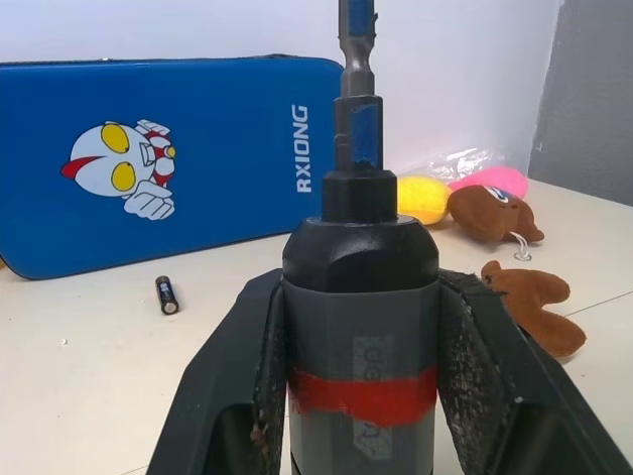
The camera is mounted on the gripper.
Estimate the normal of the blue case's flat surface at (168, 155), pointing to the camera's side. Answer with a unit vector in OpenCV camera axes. [0.42, 0.31, -0.85]
